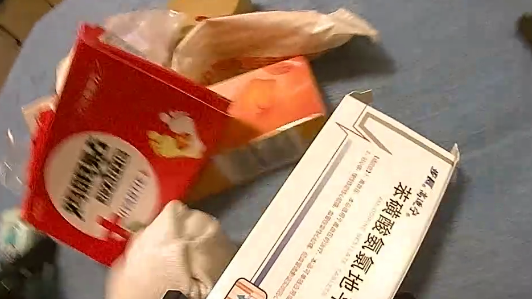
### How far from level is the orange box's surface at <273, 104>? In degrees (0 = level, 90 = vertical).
5°.

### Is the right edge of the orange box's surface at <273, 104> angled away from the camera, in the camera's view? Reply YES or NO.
NO

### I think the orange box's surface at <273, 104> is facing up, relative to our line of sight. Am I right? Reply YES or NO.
YES

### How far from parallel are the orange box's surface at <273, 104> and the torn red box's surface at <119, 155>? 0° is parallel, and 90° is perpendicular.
59°.

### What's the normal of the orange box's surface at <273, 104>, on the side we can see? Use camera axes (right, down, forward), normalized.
[-0.28, -0.46, -0.84]

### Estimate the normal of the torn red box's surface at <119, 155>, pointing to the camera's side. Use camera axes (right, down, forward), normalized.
[0.20, 0.39, -0.90]

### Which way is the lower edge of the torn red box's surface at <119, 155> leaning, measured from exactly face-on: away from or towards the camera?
Away from the camera.

